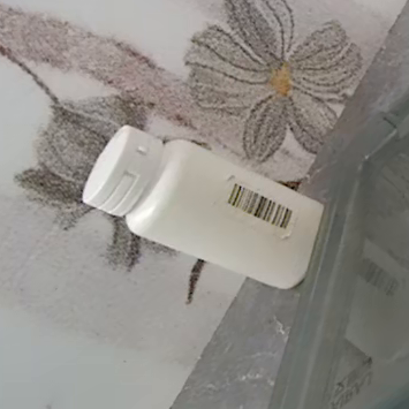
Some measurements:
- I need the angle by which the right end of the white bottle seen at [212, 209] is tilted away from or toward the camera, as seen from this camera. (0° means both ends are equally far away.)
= 13 degrees away
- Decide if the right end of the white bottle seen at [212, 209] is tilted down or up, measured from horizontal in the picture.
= down
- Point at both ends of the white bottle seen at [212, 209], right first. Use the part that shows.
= [314, 255] and [98, 157]
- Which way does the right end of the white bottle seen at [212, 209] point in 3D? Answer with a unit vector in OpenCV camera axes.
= x=0.87, y=0.44, z=0.22
